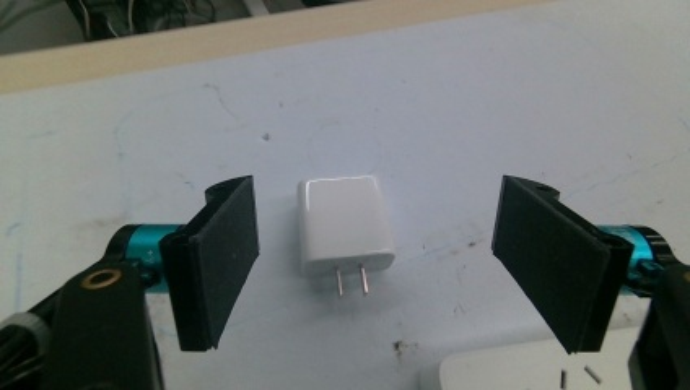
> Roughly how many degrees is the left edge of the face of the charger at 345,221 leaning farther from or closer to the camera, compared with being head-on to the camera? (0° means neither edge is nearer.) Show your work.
Normal (right, down, forward): x=0.09, y=-0.58, z=-0.81
Result: closer by 6 degrees
